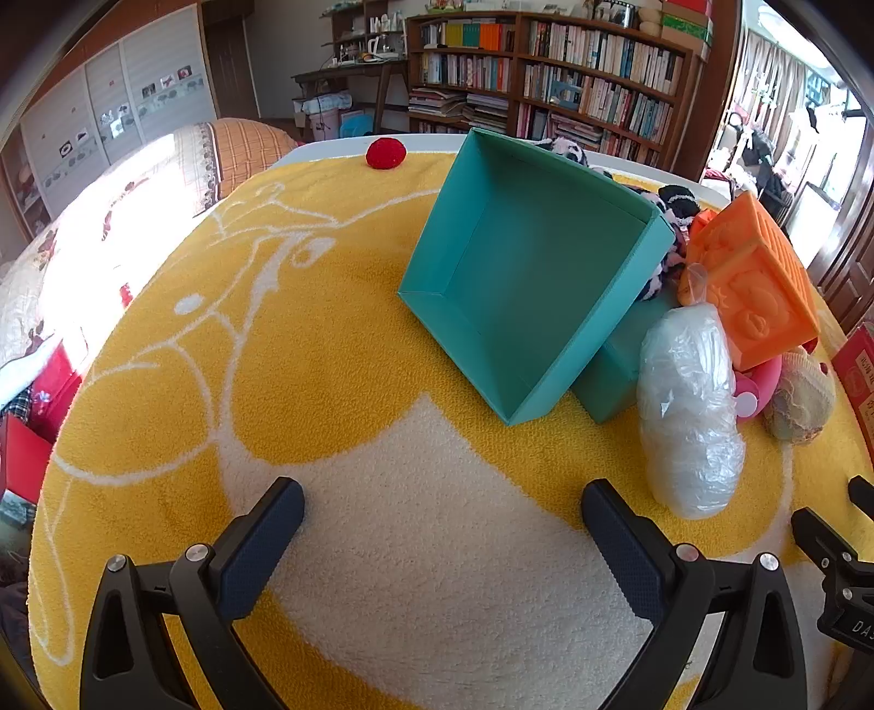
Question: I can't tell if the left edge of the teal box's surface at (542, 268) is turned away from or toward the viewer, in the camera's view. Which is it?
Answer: away from the viewer

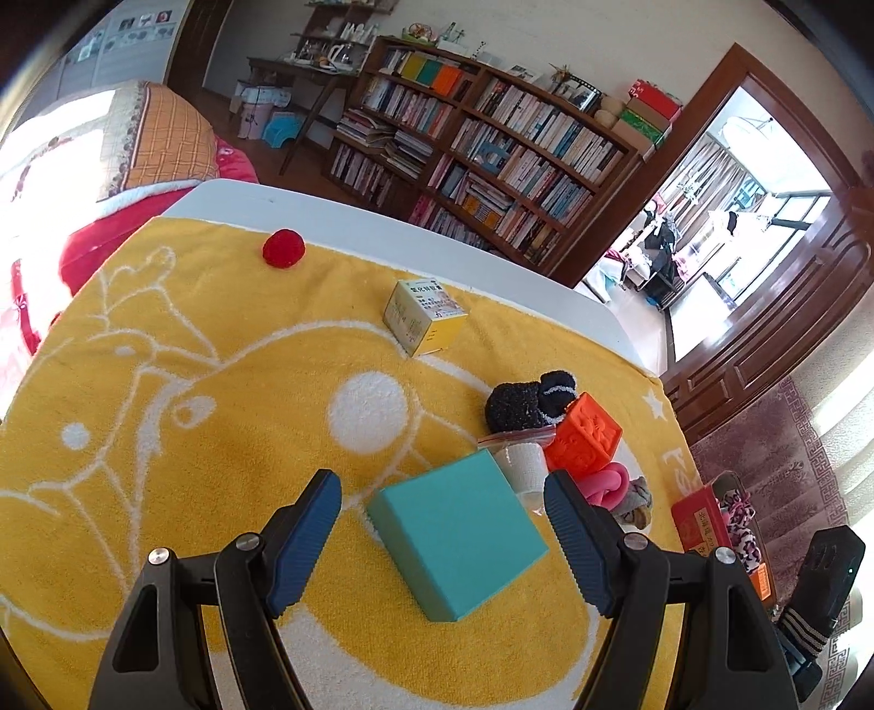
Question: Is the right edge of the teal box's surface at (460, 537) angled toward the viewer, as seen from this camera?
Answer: no

